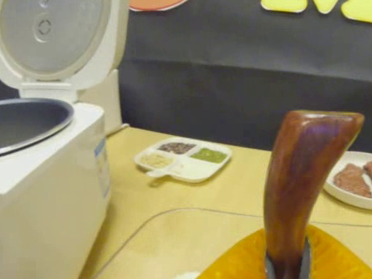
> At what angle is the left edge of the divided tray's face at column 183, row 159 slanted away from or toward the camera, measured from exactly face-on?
1 degree away from the camera.
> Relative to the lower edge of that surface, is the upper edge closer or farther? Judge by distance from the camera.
Farther.
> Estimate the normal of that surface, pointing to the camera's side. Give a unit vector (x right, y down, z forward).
[0.01, -0.92, -0.38]
